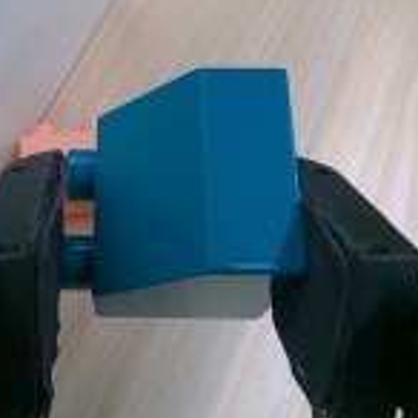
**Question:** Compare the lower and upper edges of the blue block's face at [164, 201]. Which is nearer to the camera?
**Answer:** Lower

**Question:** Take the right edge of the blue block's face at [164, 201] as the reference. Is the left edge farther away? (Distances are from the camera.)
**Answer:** Yes

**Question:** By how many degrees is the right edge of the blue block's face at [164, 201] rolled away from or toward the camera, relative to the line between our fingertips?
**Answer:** Toward by 37°

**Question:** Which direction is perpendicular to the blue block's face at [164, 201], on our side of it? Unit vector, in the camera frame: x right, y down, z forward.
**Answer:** x=-0.48, y=-0.21, z=-0.85

